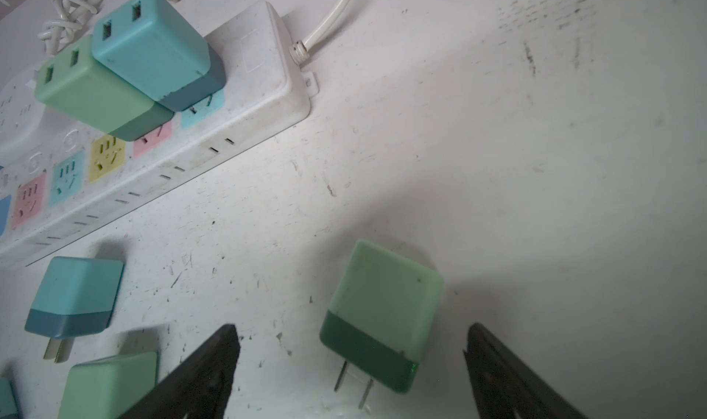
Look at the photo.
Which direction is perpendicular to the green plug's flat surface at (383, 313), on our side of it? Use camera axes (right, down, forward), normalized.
[-0.27, -0.25, -0.93]
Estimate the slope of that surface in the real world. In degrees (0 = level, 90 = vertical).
3 degrees
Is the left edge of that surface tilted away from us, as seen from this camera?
Yes
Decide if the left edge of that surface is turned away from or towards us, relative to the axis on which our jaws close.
Away
